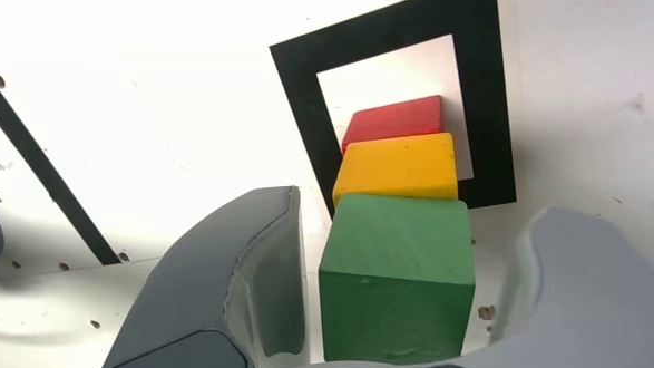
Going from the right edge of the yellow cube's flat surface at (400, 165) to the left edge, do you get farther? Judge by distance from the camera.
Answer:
yep
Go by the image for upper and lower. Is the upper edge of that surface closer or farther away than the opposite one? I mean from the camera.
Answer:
farther away
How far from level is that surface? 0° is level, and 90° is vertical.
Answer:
90 deg
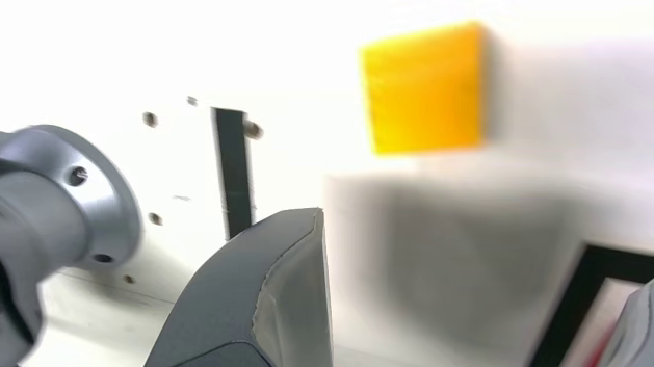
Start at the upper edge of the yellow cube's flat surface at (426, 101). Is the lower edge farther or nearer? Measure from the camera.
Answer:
farther
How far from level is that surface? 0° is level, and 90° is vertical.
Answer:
4 deg
